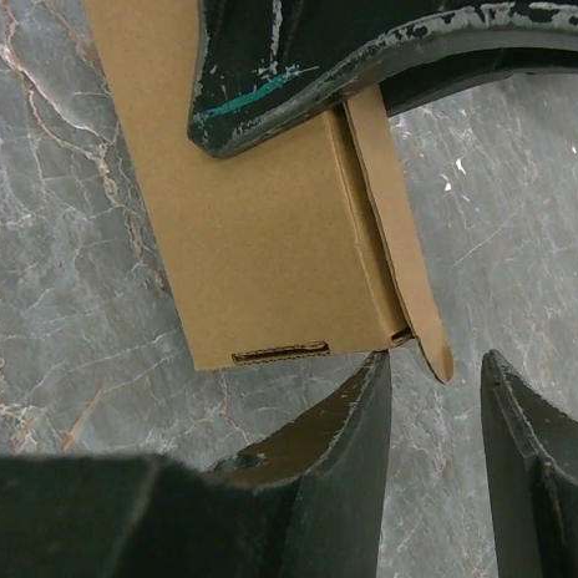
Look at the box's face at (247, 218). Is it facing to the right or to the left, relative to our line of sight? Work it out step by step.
Normal (right, down, forward): [-0.67, 0.19, -0.72]
Result: Left.
